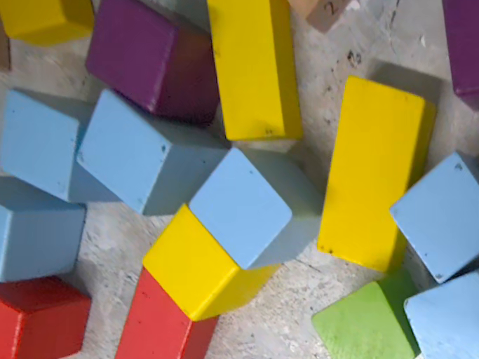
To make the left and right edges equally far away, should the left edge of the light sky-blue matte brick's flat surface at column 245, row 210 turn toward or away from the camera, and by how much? Turn it 36 deg toward the camera.
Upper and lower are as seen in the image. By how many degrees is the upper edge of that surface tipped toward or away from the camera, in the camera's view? 4 deg toward.
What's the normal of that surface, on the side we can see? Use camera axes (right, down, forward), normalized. [-0.59, 0.00, -0.81]
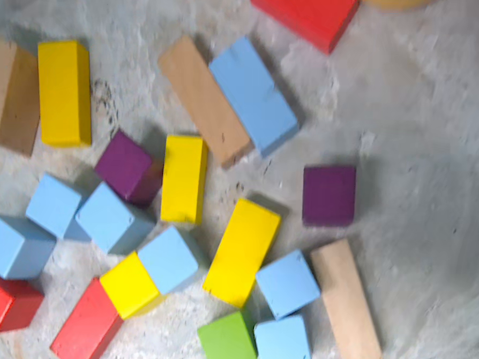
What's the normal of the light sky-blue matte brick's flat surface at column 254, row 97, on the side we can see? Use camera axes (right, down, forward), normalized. [-0.19, -0.24, -0.95]
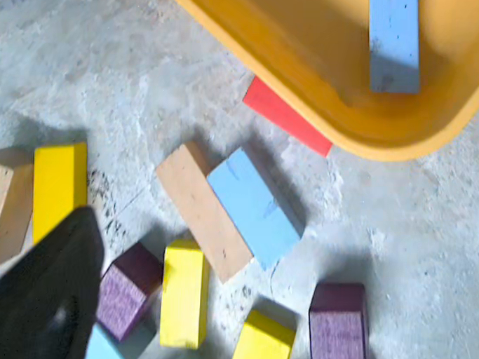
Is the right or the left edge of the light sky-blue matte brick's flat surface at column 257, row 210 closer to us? Right.
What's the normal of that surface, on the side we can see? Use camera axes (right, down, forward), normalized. [-0.28, 0.22, -0.93]
